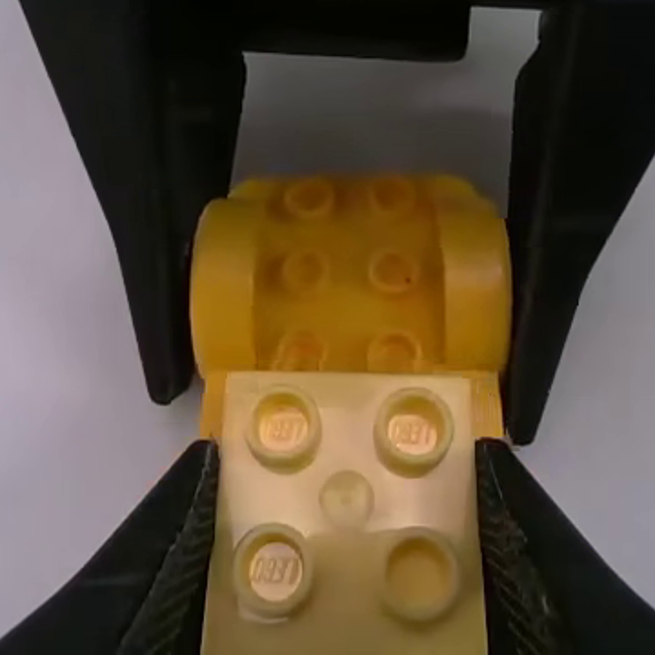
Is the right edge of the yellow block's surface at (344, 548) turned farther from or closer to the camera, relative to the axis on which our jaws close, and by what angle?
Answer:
0 degrees
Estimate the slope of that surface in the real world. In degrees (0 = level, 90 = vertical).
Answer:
4 degrees
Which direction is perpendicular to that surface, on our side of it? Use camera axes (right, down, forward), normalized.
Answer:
(-0.01, -0.34, -0.94)
